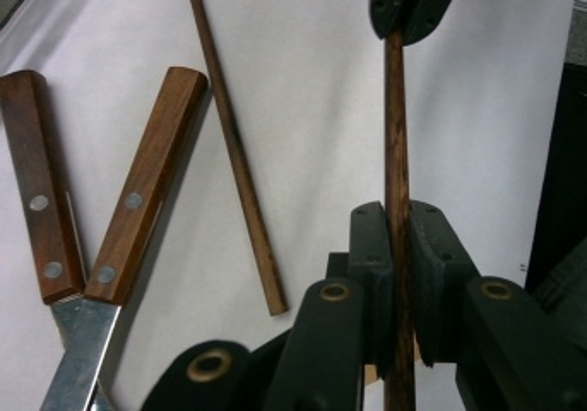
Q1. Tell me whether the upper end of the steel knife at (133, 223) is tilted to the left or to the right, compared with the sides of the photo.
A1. right

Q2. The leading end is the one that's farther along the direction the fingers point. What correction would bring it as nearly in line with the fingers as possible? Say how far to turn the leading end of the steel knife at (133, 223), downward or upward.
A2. turn it 56 degrees down

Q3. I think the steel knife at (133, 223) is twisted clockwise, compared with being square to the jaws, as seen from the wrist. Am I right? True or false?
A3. true

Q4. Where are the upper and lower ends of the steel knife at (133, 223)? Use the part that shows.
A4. (191, 69) and (63, 410)

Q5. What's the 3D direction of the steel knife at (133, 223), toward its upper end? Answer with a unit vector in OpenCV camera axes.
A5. (0.24, -0.94, 0.23)

